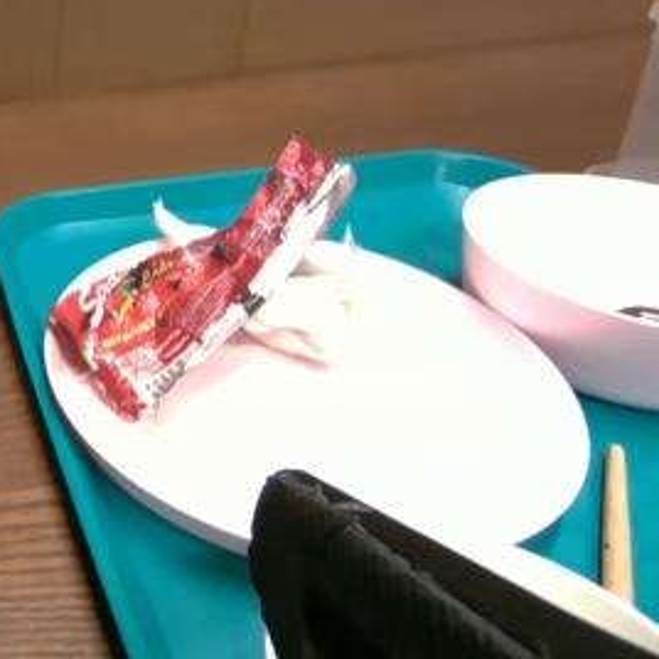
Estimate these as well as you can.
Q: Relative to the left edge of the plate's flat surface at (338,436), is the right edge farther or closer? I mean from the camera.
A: Farther.
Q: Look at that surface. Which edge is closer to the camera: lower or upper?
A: The lower edge.
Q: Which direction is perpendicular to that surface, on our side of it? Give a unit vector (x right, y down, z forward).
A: x=0.19, y=-0.79, z=-0.58
